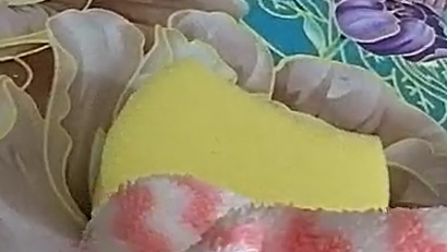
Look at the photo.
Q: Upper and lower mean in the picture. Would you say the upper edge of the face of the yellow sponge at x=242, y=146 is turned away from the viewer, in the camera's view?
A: yes
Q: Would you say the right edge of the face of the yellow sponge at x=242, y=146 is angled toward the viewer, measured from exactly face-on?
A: no
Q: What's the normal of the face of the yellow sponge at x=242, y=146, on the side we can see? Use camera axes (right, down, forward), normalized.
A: (0.24, -0.64, -0.73)
